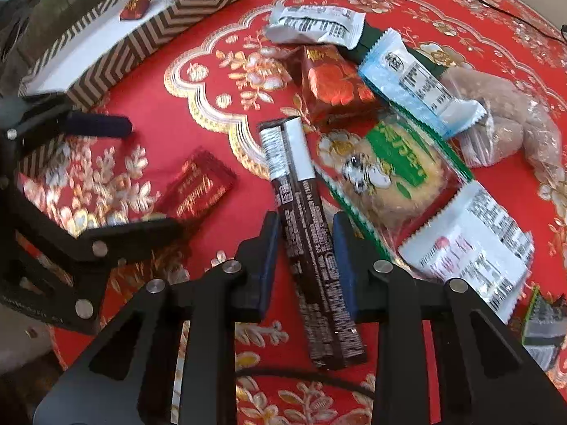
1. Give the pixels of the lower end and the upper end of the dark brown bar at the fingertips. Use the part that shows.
343,368 and 275,120
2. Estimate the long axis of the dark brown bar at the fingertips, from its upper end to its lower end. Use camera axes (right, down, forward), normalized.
(0.22, 0.93, -0.28)
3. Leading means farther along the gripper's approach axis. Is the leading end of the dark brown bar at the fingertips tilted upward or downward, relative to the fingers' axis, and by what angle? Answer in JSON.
{"direction": "up", "degrees": 48}
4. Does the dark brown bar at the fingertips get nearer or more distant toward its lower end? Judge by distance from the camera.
nearer
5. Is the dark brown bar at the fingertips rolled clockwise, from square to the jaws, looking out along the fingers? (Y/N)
N
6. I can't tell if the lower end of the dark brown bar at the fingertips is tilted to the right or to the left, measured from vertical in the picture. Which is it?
right
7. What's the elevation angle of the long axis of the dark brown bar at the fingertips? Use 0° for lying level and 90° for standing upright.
0°
